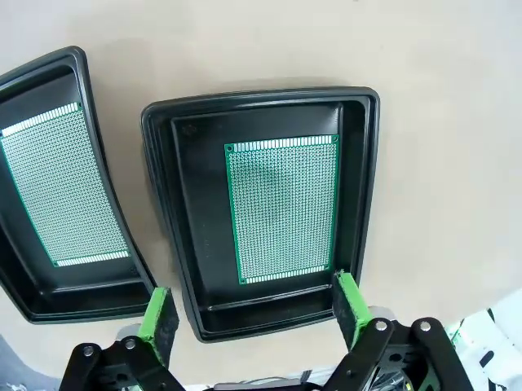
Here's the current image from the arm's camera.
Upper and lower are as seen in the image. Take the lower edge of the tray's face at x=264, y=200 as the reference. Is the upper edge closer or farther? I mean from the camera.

closer

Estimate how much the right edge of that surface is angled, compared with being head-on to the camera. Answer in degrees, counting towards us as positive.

-14

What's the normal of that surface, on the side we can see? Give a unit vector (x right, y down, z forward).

x=0.20, y=0.42, z=-0.88

